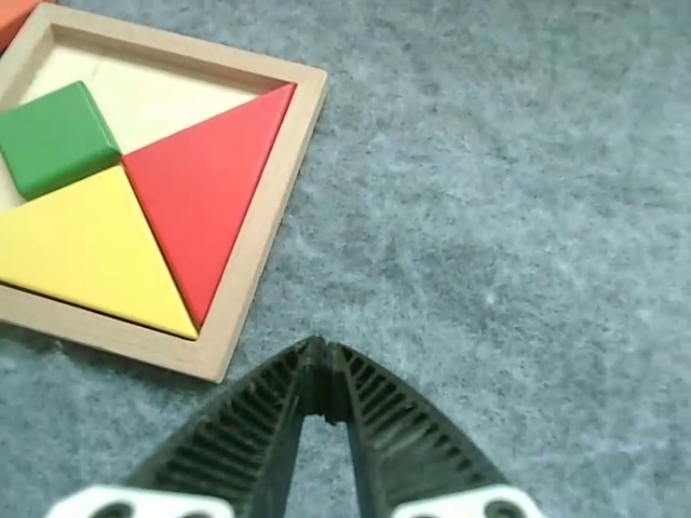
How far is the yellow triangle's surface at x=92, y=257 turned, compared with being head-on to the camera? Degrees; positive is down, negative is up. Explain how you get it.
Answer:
Normal (right, down, forward): (0.01, -0.34, -0.94)
Result: -22
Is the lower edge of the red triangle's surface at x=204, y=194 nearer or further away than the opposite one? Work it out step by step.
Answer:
Normal (right, down, forward): (0.03, -0.35, -0.94)
Result: nearer
